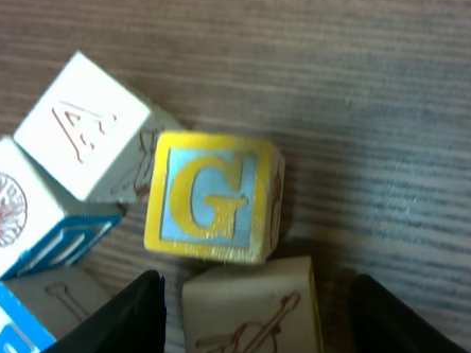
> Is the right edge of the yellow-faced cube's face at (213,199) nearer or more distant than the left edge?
Nearer.
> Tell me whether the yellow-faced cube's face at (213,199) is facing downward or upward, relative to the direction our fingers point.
Upward.
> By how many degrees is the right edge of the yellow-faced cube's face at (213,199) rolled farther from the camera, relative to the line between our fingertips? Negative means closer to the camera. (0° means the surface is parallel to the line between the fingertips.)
-8
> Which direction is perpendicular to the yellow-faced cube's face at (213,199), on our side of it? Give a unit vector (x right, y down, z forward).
(-0.24, -0.08, -0.97)
